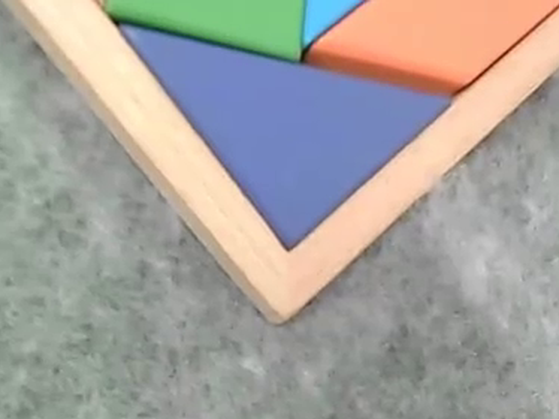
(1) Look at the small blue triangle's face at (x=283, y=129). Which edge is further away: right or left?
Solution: right
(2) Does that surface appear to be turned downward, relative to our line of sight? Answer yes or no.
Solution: no
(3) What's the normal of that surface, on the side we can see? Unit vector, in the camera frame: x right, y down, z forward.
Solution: x=0.39, y=-0.18, z=-0.90
